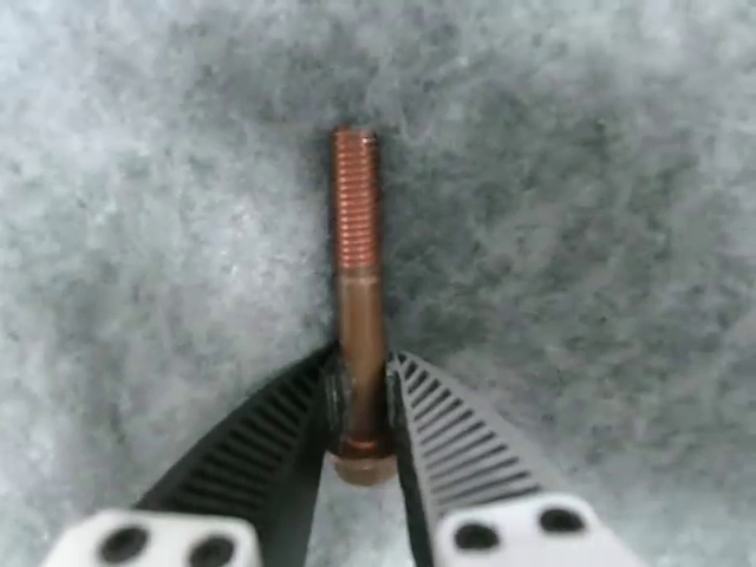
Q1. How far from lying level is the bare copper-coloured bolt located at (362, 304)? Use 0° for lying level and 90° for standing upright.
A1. 2°

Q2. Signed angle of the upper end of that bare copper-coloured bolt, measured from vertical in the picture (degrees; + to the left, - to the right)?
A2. 2

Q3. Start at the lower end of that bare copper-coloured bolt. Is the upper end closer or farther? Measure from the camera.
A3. closer

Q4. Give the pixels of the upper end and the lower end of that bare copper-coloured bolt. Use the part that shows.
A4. (355, 127) and (369, 485)

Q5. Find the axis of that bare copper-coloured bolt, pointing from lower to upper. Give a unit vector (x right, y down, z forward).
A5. [-0.03, -0.95, -0.32]

